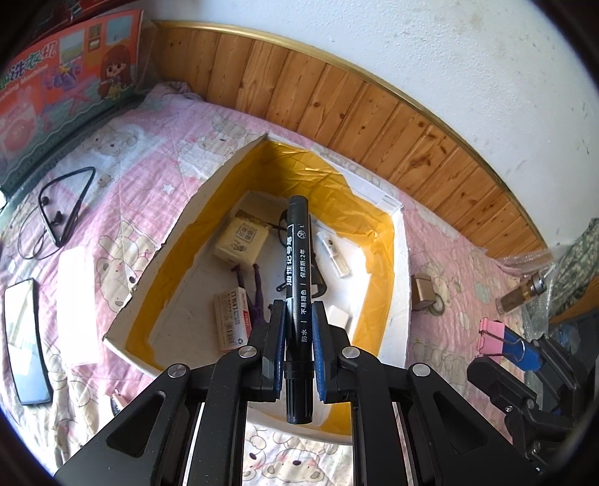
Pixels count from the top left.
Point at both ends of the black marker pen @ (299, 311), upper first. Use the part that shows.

(300, 195) and (298, 424)

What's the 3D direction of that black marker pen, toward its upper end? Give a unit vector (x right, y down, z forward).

x=0.01, y=-0.90, z=0.43

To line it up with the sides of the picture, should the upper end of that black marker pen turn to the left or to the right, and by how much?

Turn it left by 1°

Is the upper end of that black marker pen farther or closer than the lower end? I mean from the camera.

Farther

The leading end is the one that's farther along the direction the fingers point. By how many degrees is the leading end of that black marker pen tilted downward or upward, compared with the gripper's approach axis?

Up by 49°

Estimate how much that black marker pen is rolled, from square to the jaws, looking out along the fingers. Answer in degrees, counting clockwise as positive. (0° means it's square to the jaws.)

1

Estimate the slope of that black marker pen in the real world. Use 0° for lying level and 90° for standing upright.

8°

